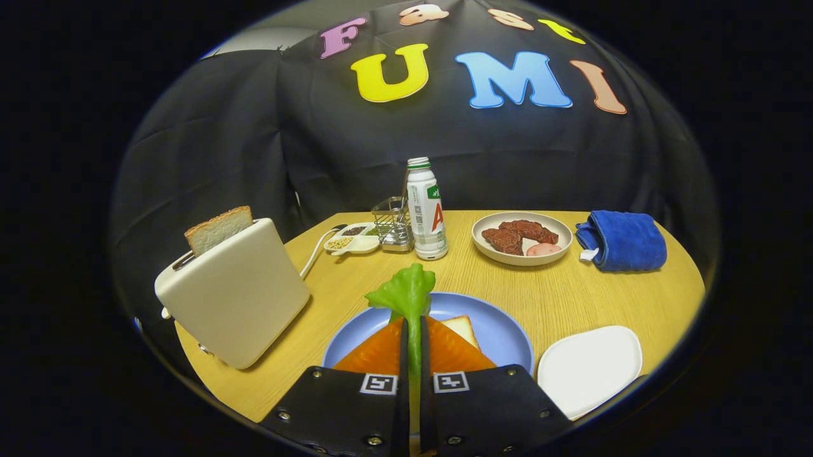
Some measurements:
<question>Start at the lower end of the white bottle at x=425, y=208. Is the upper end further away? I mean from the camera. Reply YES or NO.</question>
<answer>NO</answer>
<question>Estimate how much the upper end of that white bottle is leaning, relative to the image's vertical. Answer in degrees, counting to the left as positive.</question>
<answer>8</answer>
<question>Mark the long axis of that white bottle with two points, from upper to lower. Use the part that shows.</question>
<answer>x=418, y=157 and x=432, y=260</answer>
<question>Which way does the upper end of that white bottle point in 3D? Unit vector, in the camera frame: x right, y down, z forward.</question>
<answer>[-0.14, -0.94, -0.32]</answer>
